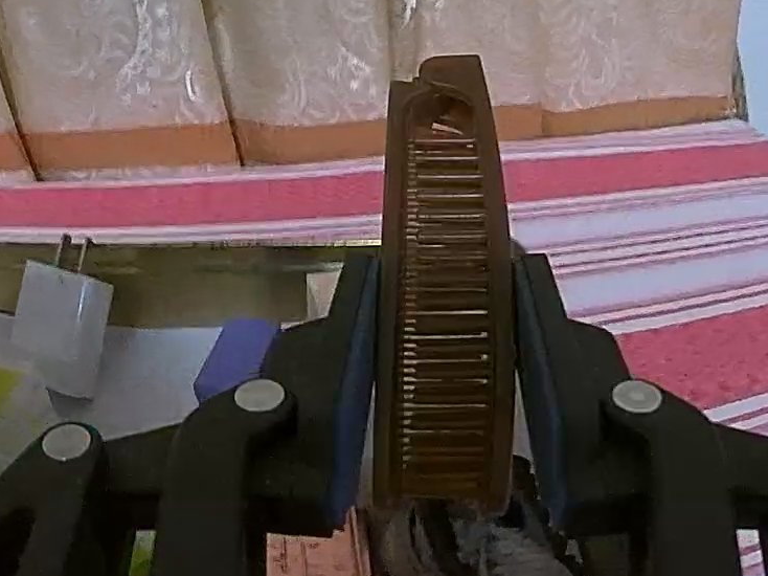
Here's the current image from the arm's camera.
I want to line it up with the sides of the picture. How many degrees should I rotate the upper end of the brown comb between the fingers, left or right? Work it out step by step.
Ends: upper <438, 56>; lower <448, 511>
Result: Turn it 1 degree right
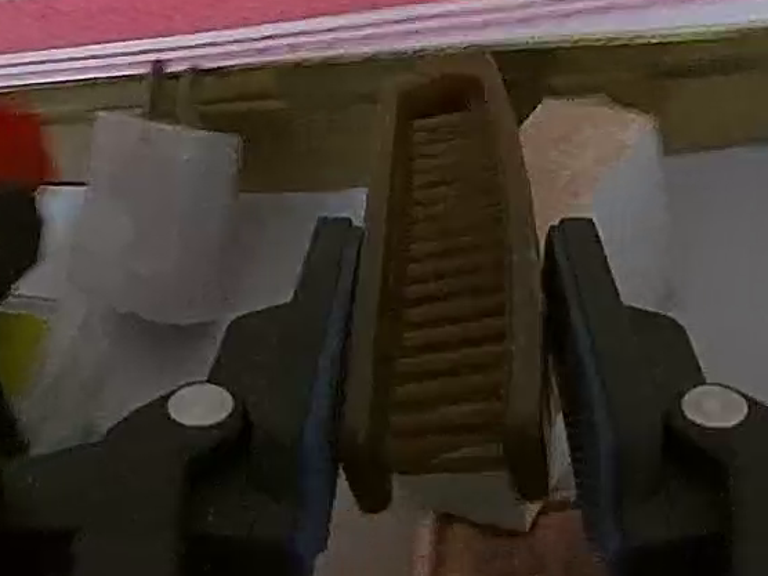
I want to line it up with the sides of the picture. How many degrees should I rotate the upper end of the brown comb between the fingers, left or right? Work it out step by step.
Ends: upper <443, 57>; lower <449, 513>
Result: Turn it 1 degree right
